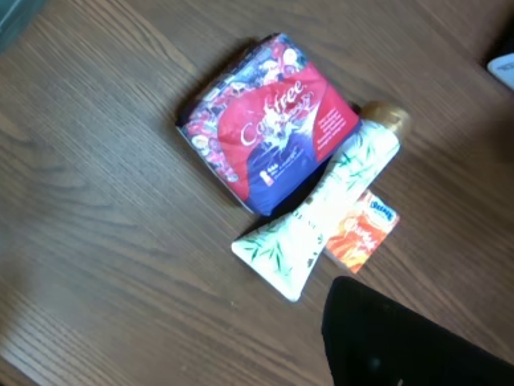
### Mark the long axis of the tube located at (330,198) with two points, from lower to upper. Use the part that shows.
(263,278) and (402,109)

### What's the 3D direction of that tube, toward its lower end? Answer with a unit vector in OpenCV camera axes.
[-0.61, 0.76, -0.21]

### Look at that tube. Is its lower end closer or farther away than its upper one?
closer

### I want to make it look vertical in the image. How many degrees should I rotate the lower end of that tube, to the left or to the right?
turn it right by 39 deg

